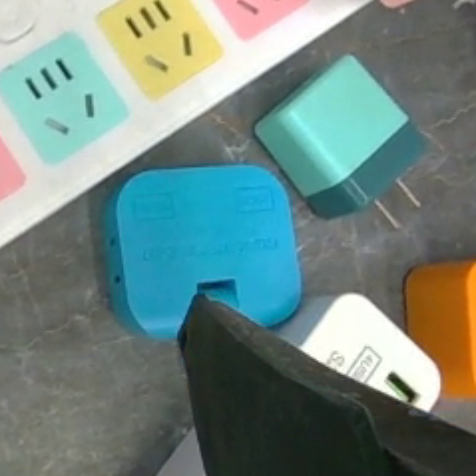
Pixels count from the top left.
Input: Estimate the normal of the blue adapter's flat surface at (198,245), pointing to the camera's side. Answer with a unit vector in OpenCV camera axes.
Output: (0.47, -0.14, -0.87)
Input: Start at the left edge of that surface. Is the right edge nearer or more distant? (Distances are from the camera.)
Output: More distant.
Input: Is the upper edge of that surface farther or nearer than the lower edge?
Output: Farther.
